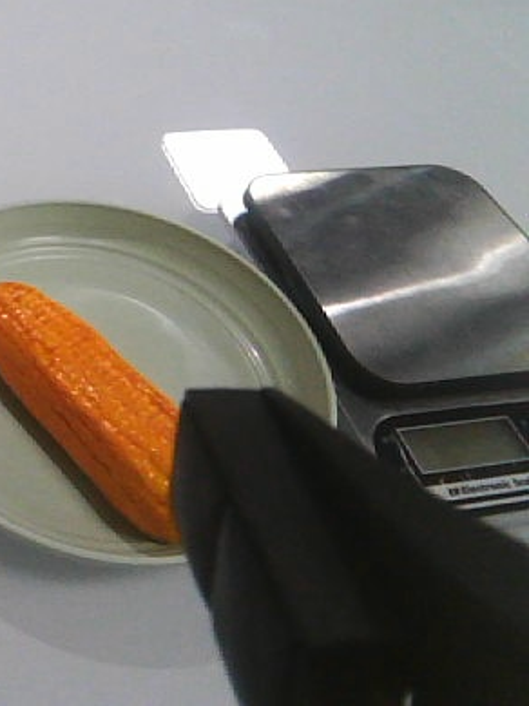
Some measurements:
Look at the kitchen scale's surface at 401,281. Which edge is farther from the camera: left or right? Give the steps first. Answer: Normal (right, down, forward): [0.32, -0.63, -0.70]
Result: Right.
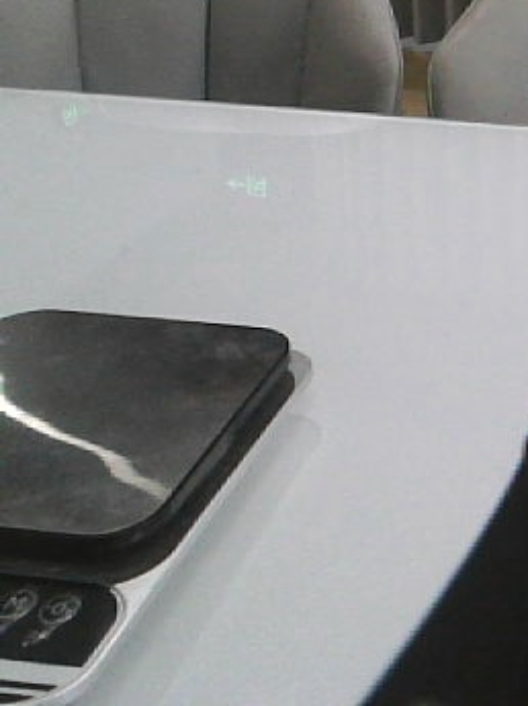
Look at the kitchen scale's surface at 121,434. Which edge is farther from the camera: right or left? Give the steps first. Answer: Normal (right, down, forward): [-0.10, -0.87, -0.49]
Result: Left.
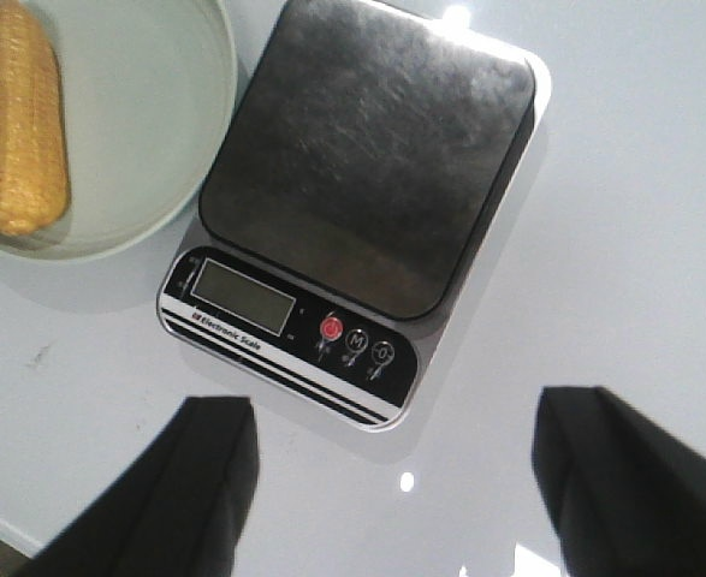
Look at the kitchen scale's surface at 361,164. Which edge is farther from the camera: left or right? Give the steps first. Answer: Normal (right, down, forward): [-0.20, -0.09, -0.98]
Result: Left.
